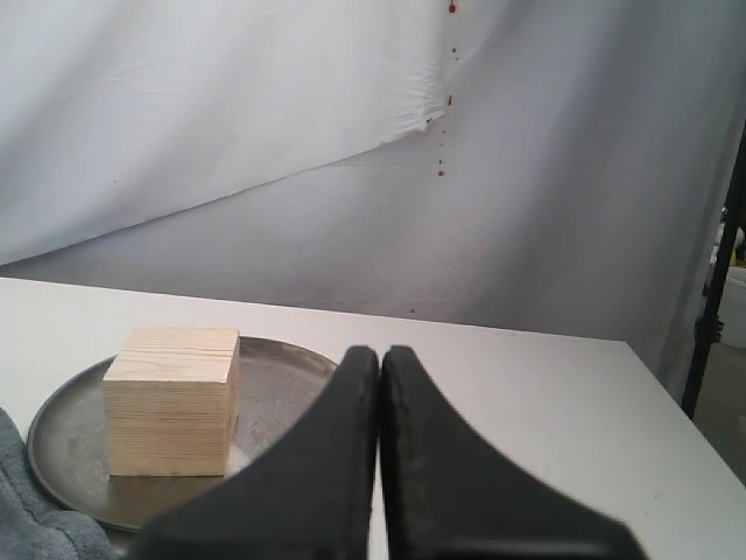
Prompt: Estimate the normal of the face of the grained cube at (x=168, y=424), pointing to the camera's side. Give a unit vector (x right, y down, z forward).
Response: (0.14, 0.33, -0.93)

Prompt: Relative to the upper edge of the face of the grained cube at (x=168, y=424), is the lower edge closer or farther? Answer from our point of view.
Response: Farther.

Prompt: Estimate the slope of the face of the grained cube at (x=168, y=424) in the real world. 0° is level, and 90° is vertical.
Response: 88 degrees.

